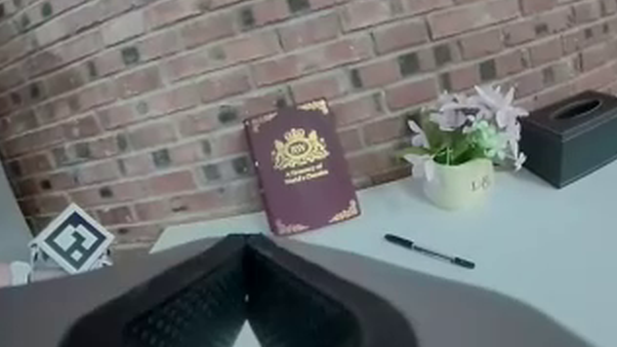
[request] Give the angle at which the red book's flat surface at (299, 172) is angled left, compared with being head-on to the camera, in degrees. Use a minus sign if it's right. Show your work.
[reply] Normal (right, down, forward): (0.04, -0.02, -1.00)
Result: -1
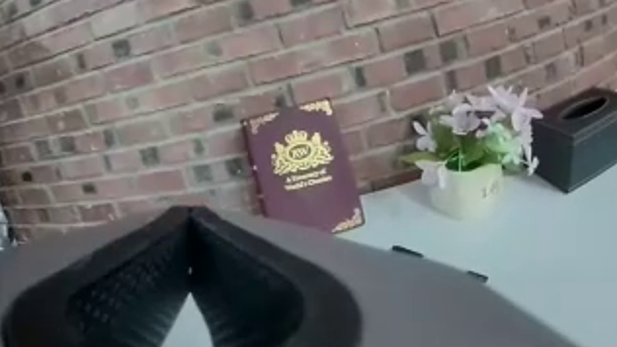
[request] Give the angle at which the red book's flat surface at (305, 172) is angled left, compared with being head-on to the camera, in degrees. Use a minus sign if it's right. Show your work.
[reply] Normal (right, down, forward): (0.12, -0.01, -0.99)
Result: -6
